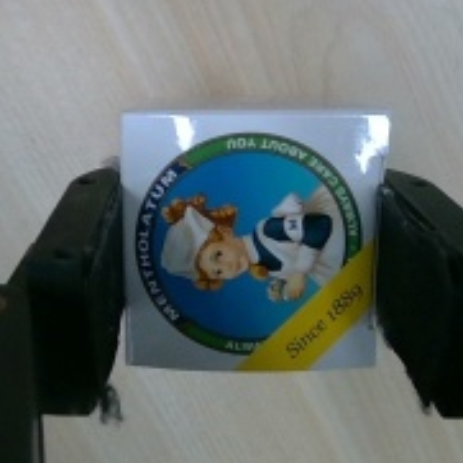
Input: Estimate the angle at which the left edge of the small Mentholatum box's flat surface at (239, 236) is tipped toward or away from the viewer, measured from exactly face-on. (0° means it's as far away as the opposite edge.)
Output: 2 deg toward the viewer
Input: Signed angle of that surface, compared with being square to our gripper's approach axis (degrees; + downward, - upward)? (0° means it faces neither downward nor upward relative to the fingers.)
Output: -12
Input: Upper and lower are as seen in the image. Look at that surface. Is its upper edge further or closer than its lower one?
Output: Closer
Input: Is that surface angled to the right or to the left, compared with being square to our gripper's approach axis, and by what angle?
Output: 3 deg to the left
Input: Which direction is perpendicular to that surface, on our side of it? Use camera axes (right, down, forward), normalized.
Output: x=0.02, y=0.21, z=-0.98
